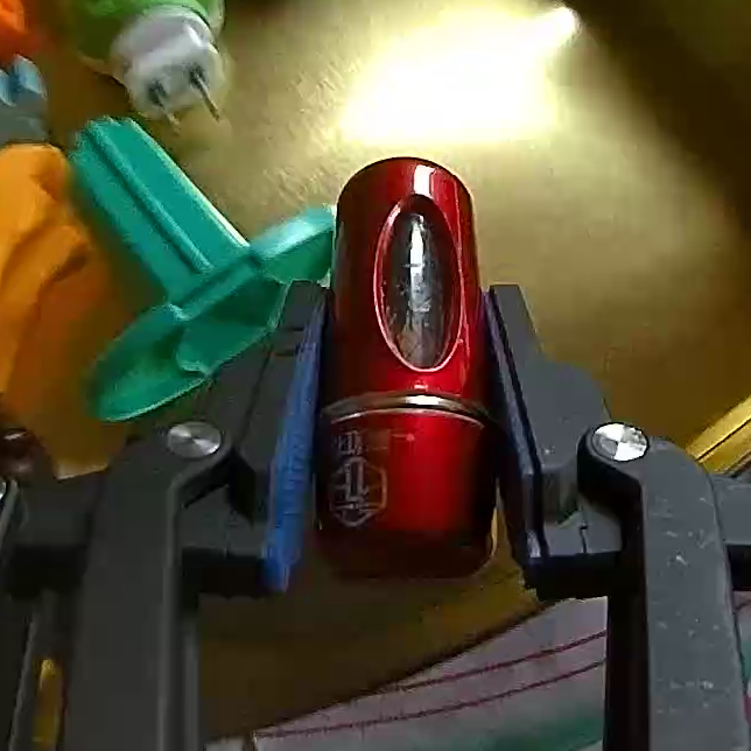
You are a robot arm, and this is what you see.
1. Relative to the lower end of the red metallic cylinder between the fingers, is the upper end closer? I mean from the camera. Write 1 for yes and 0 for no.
0
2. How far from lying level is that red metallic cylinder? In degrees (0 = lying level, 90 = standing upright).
6°
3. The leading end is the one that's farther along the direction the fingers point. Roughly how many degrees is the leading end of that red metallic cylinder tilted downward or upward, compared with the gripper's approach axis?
up by 32°
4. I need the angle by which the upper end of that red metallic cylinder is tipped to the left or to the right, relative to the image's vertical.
right by 1°
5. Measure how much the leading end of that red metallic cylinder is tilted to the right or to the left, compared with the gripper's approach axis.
right by 2°
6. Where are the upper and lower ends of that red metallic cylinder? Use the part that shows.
[407, 157] and [399, 577]
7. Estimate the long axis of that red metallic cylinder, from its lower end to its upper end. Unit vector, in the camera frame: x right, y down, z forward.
(0.04, -0.93, 0.37)
